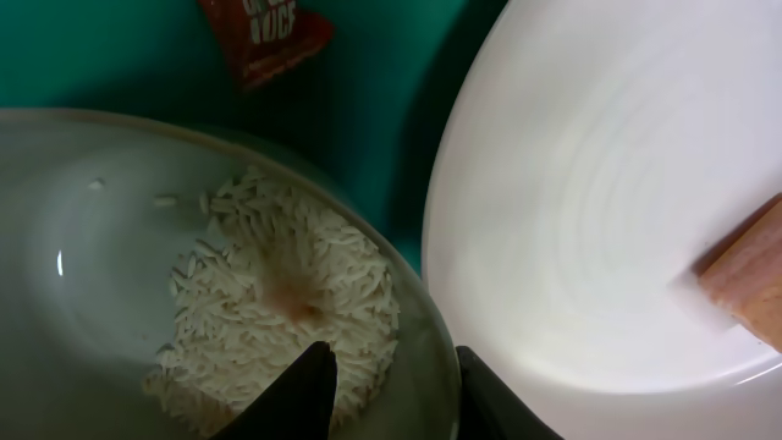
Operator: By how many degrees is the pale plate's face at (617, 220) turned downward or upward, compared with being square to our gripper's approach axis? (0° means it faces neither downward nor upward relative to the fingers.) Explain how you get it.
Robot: Normal (right, down, forward): (0.09, 0.42, -0.90)
Fingers: (0.01, -0.44, 0.90)
Result: 1 deg upward.
